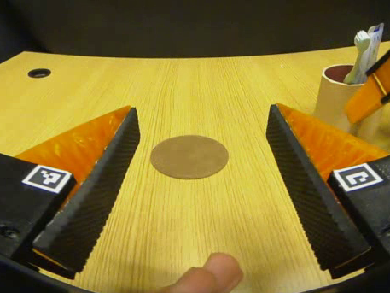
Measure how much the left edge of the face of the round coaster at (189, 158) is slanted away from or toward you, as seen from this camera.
3 degrees away from me

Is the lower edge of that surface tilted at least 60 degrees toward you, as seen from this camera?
nope

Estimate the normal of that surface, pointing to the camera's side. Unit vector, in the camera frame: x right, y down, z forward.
[-0.03, -0.71, -0.71]

